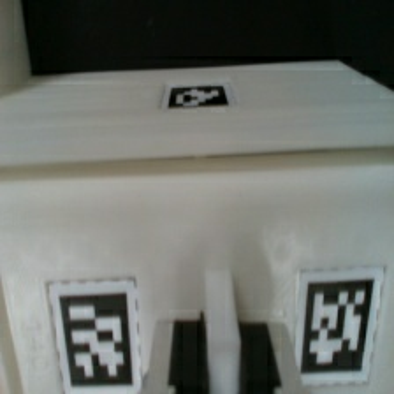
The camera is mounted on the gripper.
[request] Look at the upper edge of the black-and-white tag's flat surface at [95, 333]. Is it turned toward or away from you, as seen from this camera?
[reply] Toward
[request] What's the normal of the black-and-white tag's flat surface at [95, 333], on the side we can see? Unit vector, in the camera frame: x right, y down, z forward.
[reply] x=0.01, y=0.39, z=-0.92
